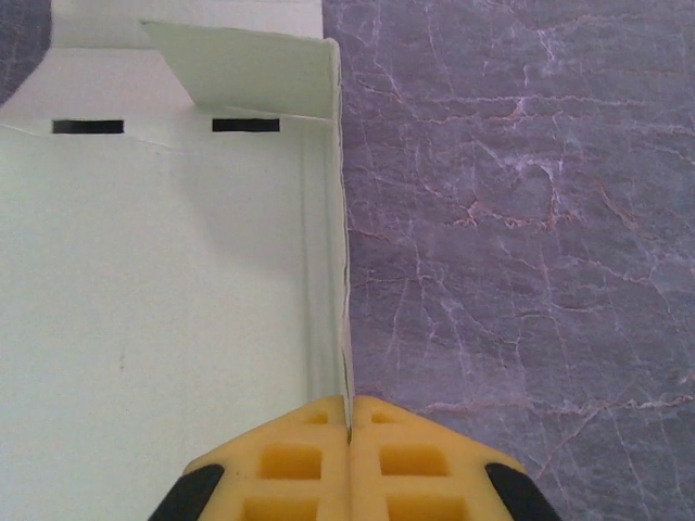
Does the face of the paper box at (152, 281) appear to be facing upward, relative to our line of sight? Yes.
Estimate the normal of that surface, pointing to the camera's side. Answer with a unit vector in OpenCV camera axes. [0.06, -0.32, -0.95]
